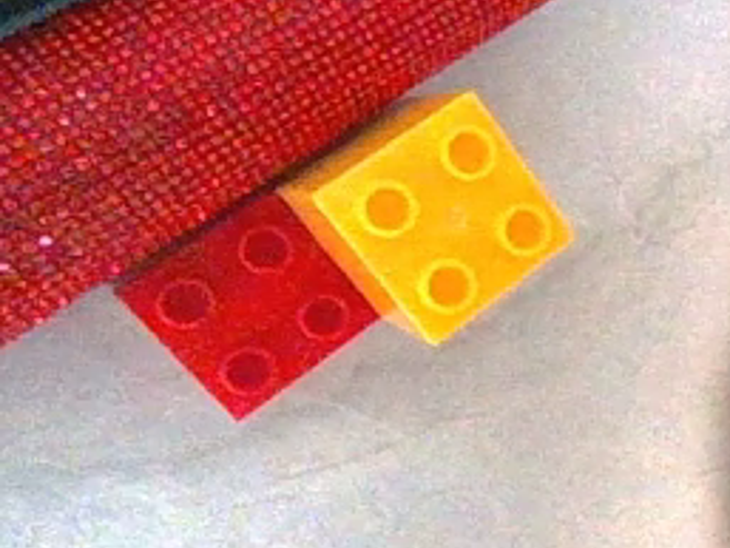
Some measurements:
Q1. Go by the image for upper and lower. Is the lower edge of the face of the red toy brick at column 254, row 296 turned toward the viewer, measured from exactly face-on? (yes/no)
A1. No

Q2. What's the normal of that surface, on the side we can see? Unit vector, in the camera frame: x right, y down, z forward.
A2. [0.13, 0.14, -0.98]

